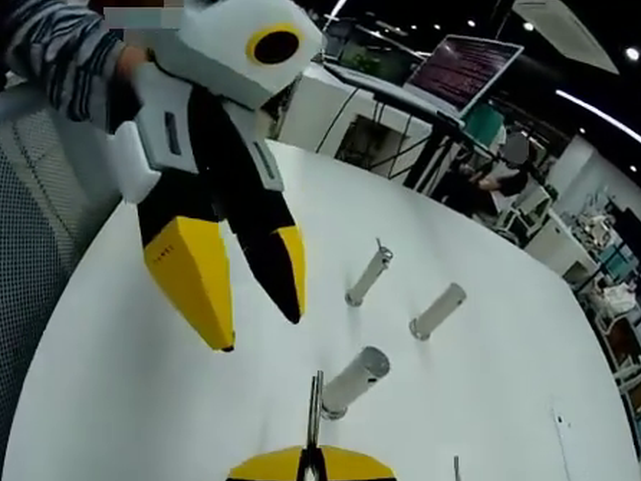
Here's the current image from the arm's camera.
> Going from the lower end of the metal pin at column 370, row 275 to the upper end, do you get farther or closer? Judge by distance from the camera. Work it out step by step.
Ends: upper column 390, row 247; lower column 349, row 304
Axis, lower to upper (right, down, forward): (0.38, -0.75, -0.55)
Result: Closer.
